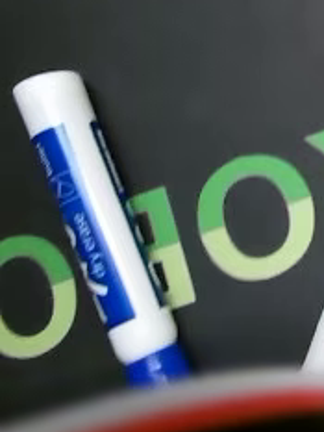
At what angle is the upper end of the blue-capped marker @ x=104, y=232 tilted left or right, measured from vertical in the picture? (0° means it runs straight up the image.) left by 20°
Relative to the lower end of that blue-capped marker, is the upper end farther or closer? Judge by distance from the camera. farther
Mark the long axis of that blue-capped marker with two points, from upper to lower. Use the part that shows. x=47, y=72 and x=163, y=387
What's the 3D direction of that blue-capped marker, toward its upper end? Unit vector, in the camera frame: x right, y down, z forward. x=-0.34, y=-0.93, z=0.13
